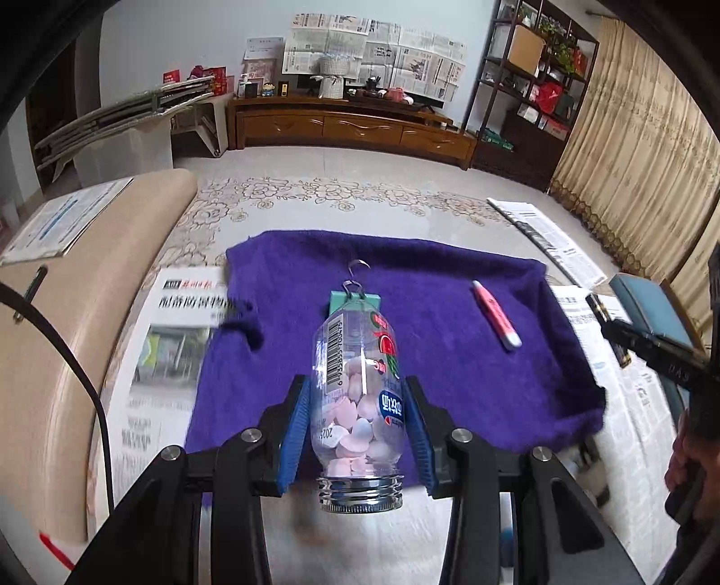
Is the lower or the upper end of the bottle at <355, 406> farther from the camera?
Upper
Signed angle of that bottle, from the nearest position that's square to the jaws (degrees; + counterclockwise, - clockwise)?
0
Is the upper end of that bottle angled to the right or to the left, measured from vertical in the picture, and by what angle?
0°
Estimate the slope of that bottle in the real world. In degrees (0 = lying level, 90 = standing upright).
13°
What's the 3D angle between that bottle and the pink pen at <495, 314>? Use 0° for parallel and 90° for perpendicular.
18°
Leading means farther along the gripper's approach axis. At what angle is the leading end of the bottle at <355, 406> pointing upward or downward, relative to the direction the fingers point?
Up by 48°
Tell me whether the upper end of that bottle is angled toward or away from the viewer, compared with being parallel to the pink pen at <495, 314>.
Toward
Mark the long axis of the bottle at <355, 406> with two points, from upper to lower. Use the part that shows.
<355, 297> and <354, 513>
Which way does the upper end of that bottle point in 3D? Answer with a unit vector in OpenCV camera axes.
x=0.00, y=-0.86, z=0.52
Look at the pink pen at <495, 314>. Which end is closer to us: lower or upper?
Lower
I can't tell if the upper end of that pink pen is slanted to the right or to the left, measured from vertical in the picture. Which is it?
Left
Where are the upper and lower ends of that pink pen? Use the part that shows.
<473, 280> and <516, 349>
